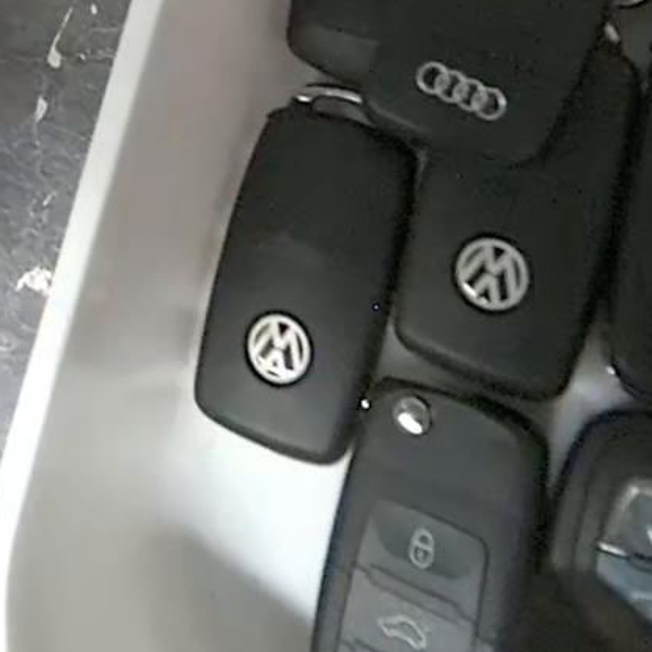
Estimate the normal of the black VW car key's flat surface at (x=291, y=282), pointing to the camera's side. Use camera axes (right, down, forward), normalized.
[-0.13, 0.01, -0.99]

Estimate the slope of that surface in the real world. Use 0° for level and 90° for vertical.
3°

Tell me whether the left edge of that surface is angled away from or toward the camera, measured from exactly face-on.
away

